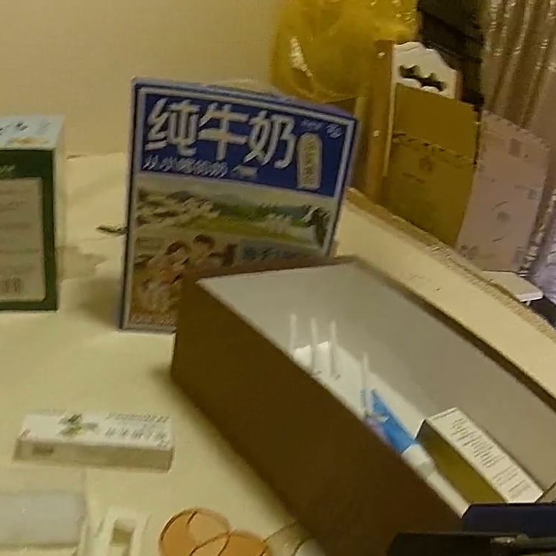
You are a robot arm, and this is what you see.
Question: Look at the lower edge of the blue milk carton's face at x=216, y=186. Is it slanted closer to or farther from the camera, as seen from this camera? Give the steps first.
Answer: Normal (right, down, forward): (0.23, 0.41, -0.88)
Result: Farther from the camera.

